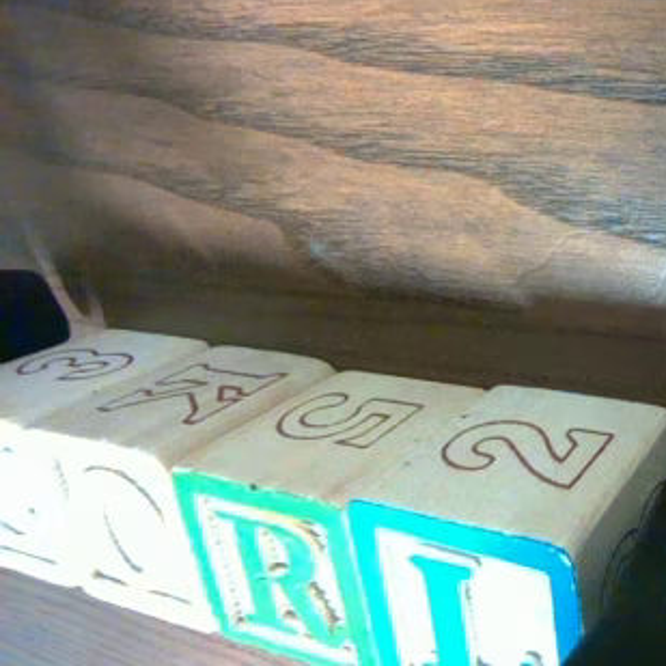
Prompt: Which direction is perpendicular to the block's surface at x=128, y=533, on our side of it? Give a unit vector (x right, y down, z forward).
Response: x=-0.71, y=0.34, z=-0.62

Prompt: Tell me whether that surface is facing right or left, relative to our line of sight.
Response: Left

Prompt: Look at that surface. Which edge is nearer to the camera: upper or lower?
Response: Upper

